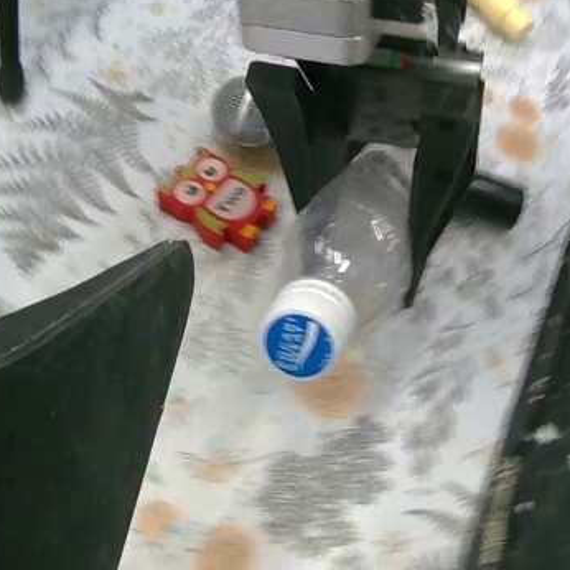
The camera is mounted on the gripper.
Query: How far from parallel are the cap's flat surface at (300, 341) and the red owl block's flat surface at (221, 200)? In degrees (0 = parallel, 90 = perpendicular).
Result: 53°.
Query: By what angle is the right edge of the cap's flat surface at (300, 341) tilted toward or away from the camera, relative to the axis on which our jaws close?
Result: 8° toward.
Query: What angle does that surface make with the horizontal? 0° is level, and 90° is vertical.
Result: 54°.
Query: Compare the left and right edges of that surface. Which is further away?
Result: Left.
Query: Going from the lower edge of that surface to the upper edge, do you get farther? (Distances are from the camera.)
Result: No.
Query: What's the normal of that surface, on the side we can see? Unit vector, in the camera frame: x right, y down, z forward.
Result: [-0.28, 0.39, -0.88]
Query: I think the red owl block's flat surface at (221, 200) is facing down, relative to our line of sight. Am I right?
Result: No.
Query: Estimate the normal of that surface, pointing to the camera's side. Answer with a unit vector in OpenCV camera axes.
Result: [0.11, -0.42, -0.90]
